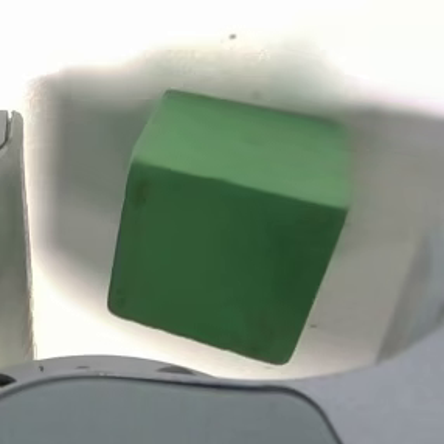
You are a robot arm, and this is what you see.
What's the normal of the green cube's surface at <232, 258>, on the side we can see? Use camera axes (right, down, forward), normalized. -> x=-0.13, y=0.49, z=-0.86
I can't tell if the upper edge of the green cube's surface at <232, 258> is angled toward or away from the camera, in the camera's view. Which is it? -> toward the camera
